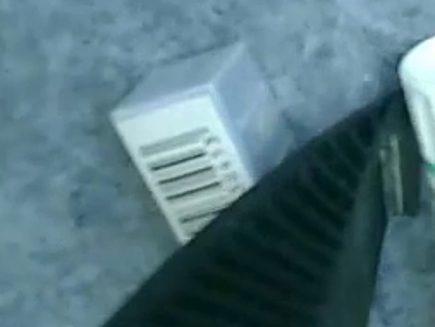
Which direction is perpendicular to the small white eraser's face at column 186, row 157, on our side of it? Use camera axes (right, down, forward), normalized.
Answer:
x=-0.34, y=0.56, z=-0.76
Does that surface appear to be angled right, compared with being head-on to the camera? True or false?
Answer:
False.
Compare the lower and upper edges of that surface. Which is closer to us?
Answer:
Upper.
